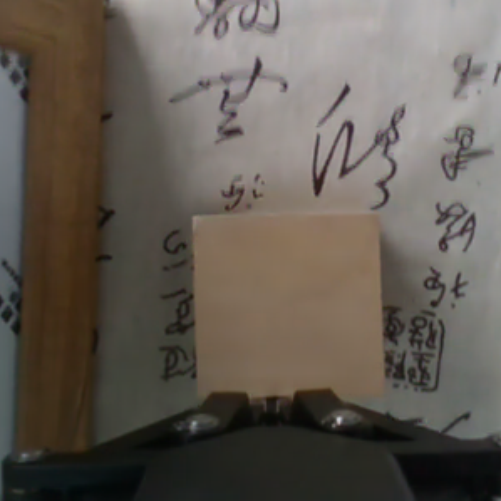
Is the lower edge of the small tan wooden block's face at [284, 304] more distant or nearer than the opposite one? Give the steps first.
Normal (right, down, forward): [-0.10, 0.12, -0.99]
Result: More distant
